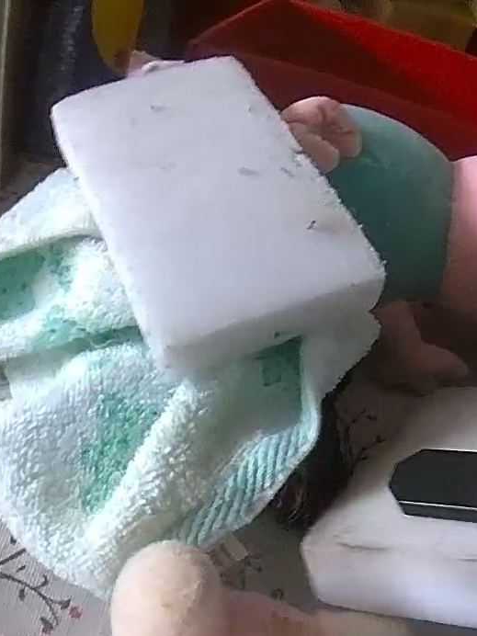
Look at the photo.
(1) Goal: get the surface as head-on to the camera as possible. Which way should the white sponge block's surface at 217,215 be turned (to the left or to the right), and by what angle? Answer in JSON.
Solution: {"turn": "right", "degrees": 2}
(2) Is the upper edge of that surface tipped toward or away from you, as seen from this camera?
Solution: away
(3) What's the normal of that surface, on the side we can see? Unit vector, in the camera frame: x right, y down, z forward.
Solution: (0.01, -0.51, -0.86)
